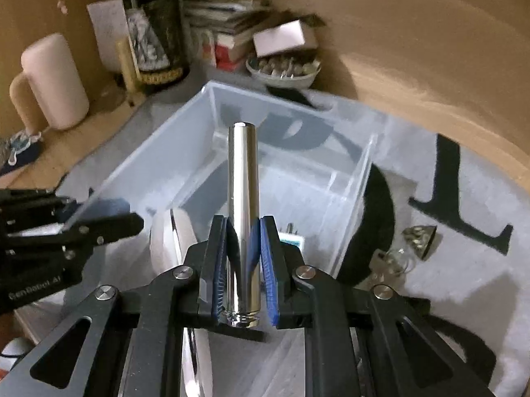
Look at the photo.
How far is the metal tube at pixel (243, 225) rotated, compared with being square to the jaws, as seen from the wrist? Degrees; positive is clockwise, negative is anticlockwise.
-1
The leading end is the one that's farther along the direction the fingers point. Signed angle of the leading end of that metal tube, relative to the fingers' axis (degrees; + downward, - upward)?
-52
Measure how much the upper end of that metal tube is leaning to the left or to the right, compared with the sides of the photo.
1° left
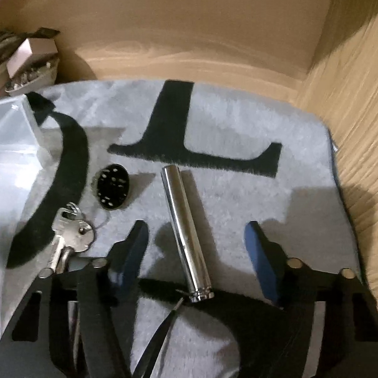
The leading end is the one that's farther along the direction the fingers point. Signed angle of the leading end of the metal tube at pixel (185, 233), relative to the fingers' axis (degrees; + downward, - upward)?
-40
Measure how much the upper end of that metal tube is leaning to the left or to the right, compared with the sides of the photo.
15° left
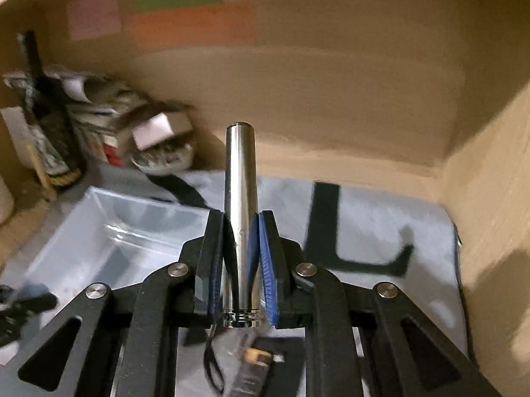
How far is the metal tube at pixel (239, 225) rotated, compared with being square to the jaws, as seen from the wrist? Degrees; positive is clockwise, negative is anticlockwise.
2
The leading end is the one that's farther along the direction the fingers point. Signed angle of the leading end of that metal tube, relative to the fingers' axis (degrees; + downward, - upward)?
-46
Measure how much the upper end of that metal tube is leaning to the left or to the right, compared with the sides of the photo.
2° right
